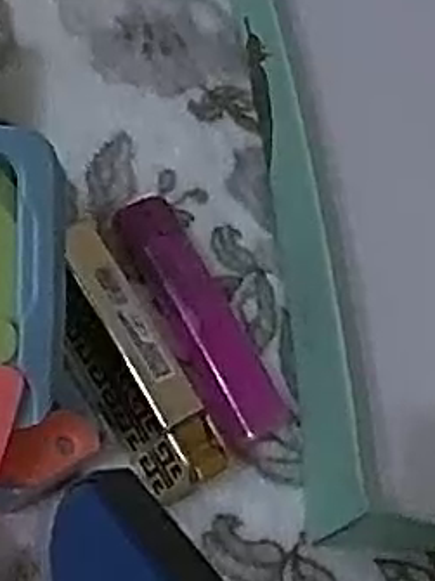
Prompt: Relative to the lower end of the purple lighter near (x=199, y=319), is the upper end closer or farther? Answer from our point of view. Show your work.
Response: Ends: upper (x=130, y=202); lower (x=264, y=439)
Axis, lower to upper (right, down, forward): (-0.52, -0.83, 0.18)
Result: farther

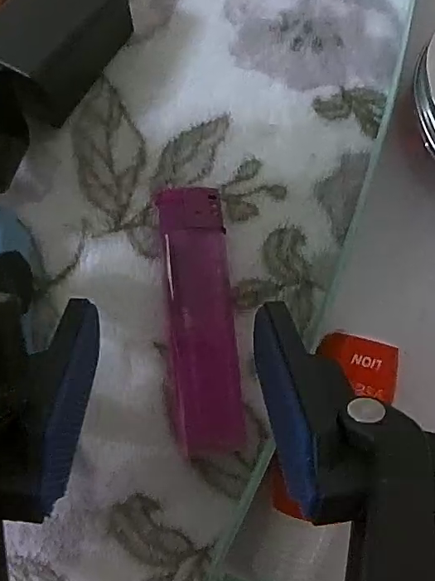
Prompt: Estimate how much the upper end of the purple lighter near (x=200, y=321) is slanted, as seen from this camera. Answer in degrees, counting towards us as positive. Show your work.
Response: Ends: upper (x=189, y=186); lower (x=210, y=455)
Axis, lower to upper (right, down, forward): (-0.09, -0.99, 0.13)
Result: -4

